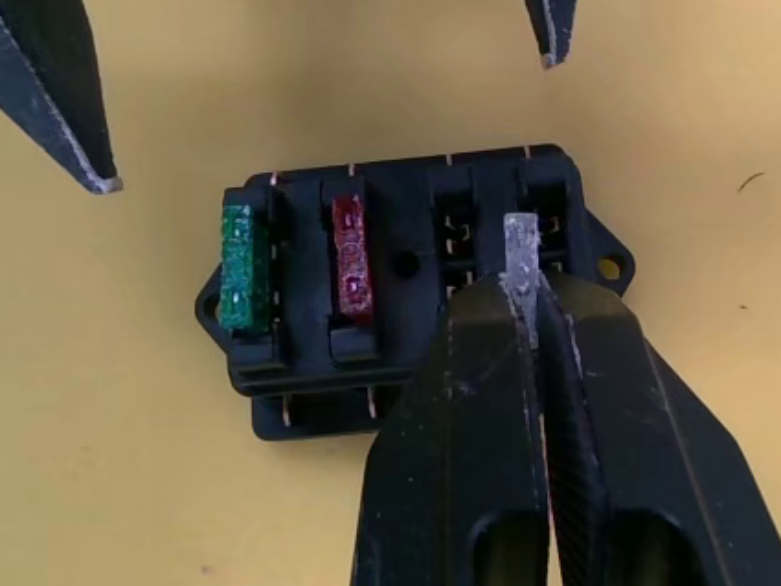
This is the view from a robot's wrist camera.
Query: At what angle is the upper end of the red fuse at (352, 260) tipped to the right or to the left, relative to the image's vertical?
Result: 4° to the left.
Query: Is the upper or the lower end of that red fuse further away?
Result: The upper end.
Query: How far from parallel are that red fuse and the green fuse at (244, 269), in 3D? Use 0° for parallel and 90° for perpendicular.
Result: 2°.
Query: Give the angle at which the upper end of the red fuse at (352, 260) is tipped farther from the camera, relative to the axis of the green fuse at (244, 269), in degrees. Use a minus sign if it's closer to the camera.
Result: -1
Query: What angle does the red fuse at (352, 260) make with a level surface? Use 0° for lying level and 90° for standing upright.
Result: 0°.
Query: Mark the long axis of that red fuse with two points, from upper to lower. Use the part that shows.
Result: (347, 195) and (357, 325)
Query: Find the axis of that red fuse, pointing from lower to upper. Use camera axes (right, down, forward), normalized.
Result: (-0.09, -0.98, 0.19)
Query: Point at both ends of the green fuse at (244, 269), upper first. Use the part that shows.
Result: (244, 206) and (243, 332)
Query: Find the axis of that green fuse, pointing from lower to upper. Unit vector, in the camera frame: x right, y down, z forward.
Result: (-0.05, -0.98, 0.20)
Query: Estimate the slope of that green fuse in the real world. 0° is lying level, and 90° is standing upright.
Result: 1°.
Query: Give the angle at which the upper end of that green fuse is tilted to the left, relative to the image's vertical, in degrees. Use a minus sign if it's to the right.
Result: 0
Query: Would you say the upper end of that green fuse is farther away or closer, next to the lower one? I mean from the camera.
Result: Farther away.
